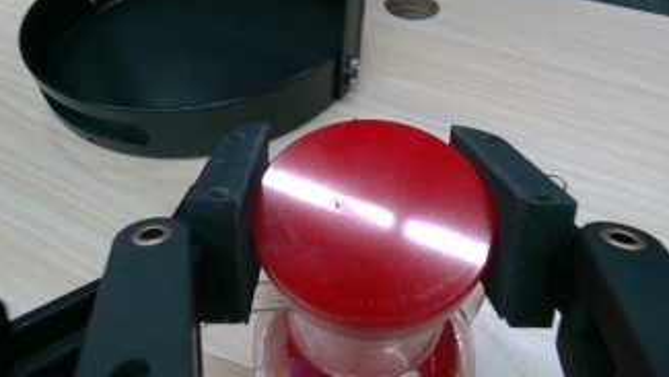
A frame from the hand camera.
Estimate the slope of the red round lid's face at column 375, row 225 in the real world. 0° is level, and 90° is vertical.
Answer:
2°
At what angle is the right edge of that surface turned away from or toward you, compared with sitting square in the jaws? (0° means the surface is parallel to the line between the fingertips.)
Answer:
2° toward me
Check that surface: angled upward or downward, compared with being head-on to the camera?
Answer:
upward
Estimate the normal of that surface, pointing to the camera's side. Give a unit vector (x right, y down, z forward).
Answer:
[0.00, -0.59, -0.81]
